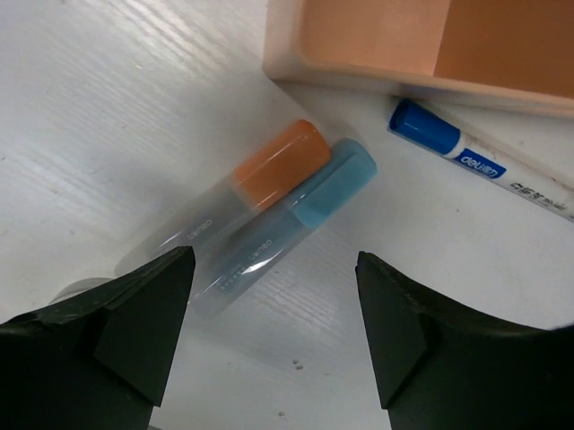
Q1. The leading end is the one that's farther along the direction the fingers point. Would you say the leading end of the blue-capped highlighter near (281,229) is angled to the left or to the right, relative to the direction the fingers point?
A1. to the right

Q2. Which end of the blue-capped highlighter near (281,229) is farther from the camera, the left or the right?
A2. the left end

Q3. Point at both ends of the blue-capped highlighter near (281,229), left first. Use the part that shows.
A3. (192,307) and (369,153)

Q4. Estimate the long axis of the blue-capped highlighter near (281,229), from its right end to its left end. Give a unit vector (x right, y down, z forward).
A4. [-0.74, 0.65, 0.20]

